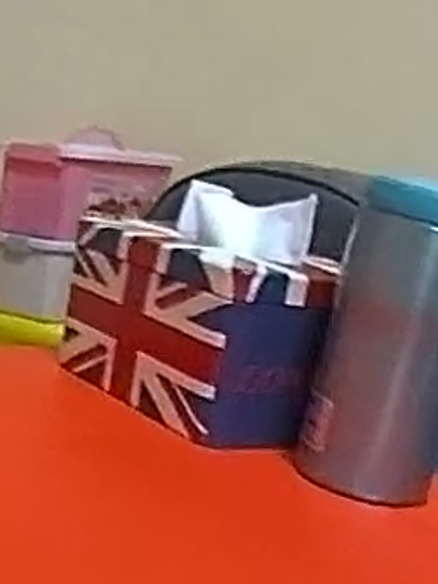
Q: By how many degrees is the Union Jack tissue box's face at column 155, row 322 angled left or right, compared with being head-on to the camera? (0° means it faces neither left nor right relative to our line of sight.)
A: 58 deg left
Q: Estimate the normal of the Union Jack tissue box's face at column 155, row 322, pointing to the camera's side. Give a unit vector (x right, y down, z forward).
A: x=-0.82, y=-0.05, z=-0.57
